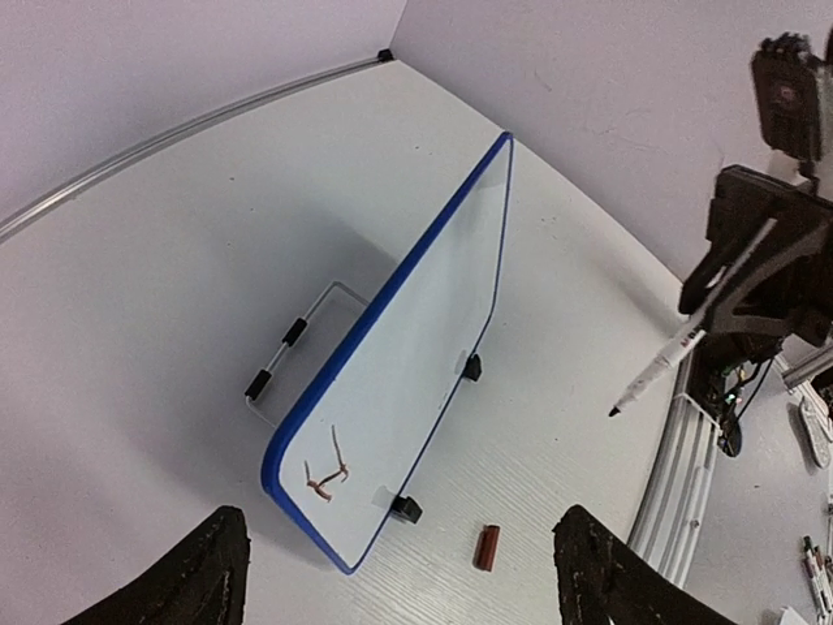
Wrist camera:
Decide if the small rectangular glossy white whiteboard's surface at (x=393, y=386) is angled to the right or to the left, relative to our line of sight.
to the right

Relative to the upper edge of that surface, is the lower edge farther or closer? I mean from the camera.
farther

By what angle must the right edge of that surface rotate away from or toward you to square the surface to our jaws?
turn it 63 degrees toward me

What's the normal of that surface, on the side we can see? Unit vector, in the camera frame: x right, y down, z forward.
[0.90, 0.31, -0.31]

